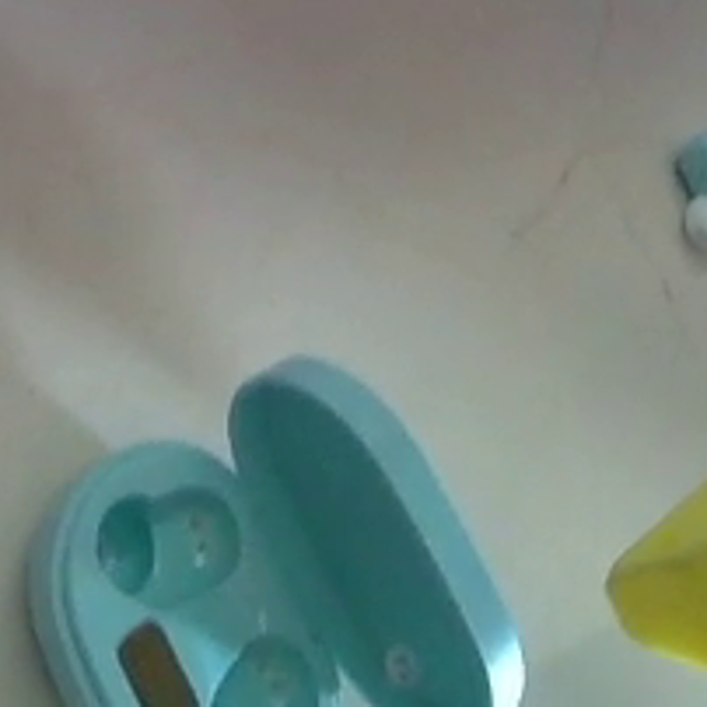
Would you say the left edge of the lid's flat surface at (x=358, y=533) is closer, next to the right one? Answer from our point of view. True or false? False
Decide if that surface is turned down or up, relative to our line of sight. Down
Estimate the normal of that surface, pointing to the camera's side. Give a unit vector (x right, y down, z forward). [-0.63, 0.49, -0.61]
